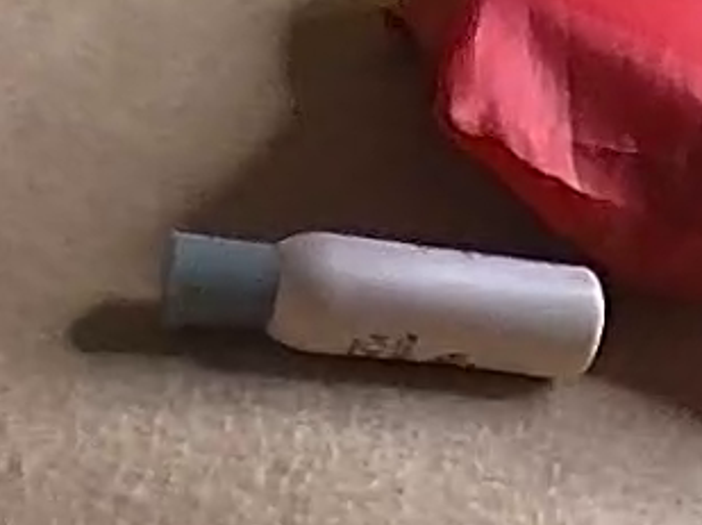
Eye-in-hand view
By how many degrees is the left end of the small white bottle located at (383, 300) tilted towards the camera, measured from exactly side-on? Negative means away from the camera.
14
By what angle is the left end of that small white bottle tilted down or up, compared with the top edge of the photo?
8 degrees up
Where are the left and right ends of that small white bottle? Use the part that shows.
(164, 274) and (601, 337)
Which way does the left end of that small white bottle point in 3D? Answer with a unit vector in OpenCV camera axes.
(-0.97, -0.16, -0.21)
